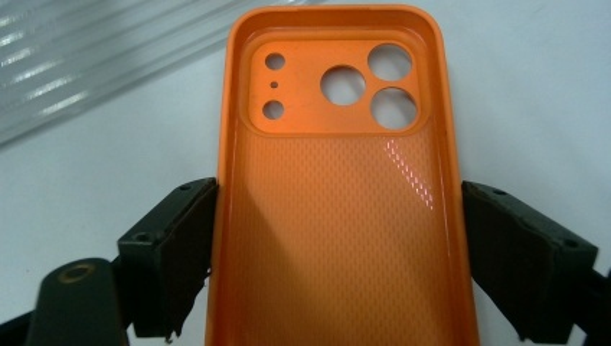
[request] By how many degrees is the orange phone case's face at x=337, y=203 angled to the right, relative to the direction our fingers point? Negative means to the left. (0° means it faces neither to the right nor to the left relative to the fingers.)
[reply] -3
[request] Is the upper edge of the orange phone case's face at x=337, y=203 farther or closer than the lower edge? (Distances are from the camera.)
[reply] Farther.
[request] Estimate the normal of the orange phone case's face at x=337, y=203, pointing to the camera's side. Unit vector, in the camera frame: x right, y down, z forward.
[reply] x=-0.04, y=-0.26, z=-0.96
